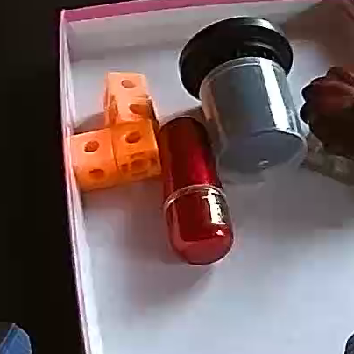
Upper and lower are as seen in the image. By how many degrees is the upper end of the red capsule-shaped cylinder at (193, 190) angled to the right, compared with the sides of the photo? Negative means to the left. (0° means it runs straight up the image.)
-9
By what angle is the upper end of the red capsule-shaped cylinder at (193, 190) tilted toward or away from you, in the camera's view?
Away by 36°
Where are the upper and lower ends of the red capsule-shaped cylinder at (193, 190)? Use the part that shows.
(181, 117) and (204, 264)
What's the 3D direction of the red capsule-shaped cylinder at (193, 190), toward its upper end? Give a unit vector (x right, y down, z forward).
(-0.11, -0.79, 0.60)
